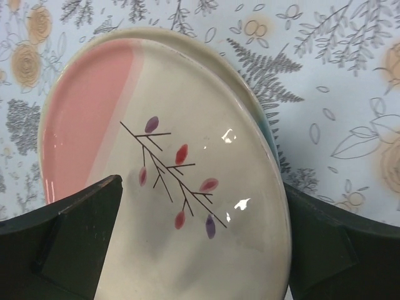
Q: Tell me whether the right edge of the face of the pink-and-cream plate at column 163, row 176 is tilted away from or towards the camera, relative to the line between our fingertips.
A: towards the camera
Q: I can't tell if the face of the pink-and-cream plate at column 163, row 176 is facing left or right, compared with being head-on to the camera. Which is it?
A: left
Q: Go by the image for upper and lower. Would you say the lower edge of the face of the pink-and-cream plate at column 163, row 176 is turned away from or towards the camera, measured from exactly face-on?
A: away from the camera
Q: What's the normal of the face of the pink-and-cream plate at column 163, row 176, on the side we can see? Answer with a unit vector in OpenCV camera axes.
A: (-0.40, 0.09, -0.91)
